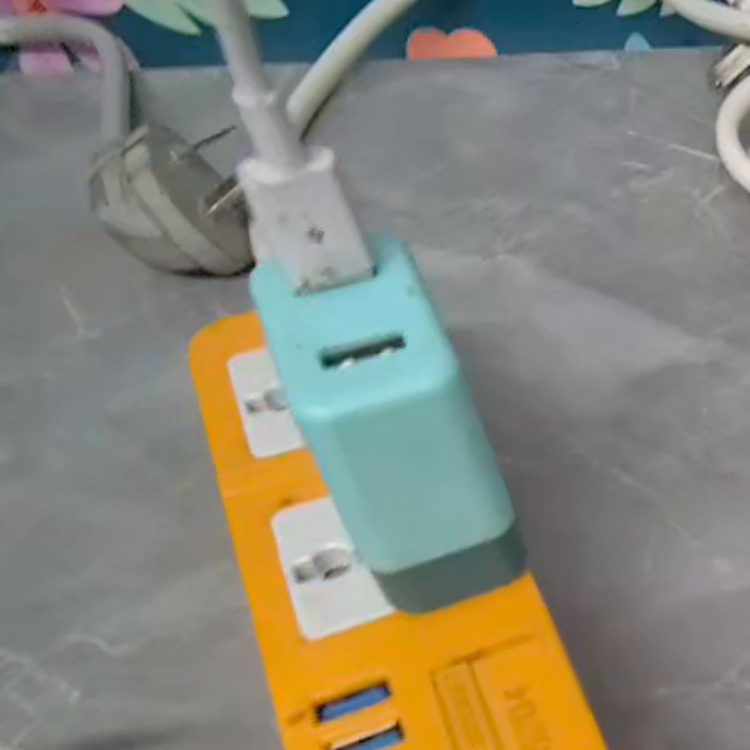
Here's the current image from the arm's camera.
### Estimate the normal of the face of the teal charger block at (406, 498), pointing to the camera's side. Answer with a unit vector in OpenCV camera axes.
[0.00, 0.56, -0.83]

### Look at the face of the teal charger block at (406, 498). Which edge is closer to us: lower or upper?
upper

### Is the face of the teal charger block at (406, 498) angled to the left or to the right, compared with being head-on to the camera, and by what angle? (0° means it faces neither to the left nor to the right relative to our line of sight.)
right by 2°

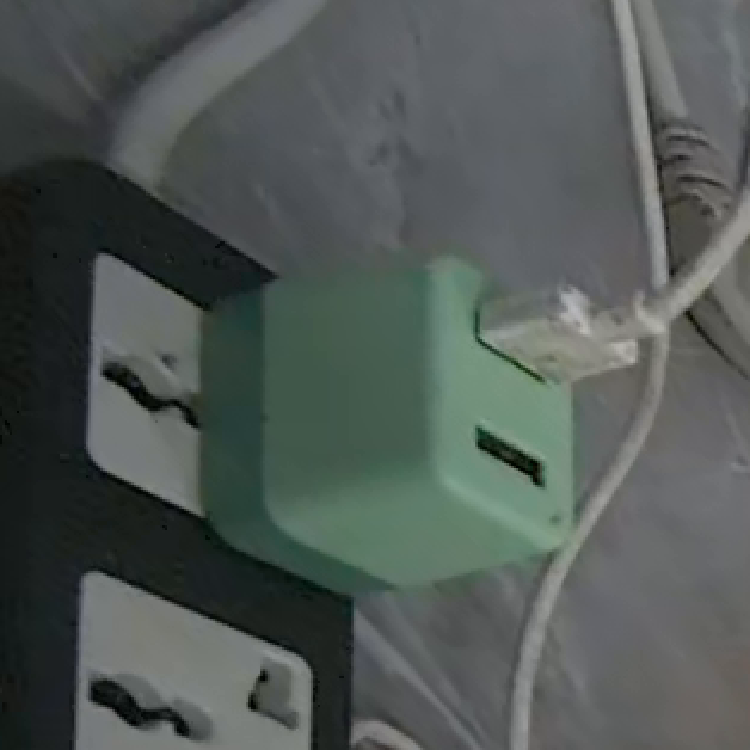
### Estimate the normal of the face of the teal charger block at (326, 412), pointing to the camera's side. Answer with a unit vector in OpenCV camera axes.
[-0.71, -0.33, -0.62]

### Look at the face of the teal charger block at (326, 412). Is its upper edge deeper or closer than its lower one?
deeper

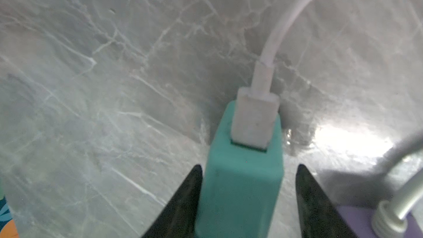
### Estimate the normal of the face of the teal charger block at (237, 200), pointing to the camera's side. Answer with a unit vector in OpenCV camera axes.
[-0.25, 0.37, -0.89]

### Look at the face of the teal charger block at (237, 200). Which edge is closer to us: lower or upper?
upper

